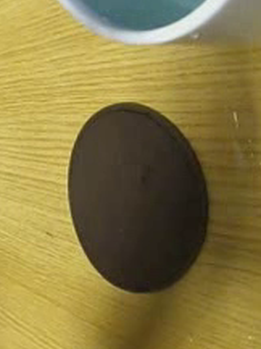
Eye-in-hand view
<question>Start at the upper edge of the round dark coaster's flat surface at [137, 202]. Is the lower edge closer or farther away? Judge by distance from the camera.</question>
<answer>farther away</answer>
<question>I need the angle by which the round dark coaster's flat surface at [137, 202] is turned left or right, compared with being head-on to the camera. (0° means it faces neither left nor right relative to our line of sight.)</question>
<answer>left by 45 degrees</answer>
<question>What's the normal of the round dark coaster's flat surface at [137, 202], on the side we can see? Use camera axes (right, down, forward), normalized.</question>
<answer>(-0.70, 0.10, -0.70)</answer>
